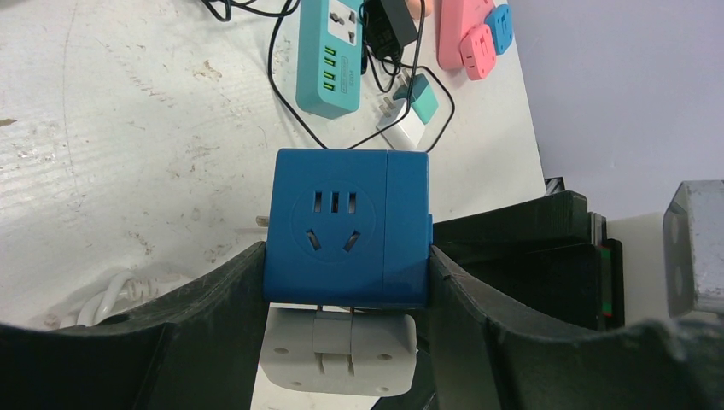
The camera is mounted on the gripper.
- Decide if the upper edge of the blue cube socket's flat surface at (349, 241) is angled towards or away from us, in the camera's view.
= Away.
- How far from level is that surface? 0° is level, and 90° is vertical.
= 49°.
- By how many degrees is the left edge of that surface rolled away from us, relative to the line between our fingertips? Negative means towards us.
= 2
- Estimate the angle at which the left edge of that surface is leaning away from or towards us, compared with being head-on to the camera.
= Away by 4°.
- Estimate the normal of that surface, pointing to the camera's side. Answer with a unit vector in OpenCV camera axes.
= (-0.03, -0.33, -0.95)
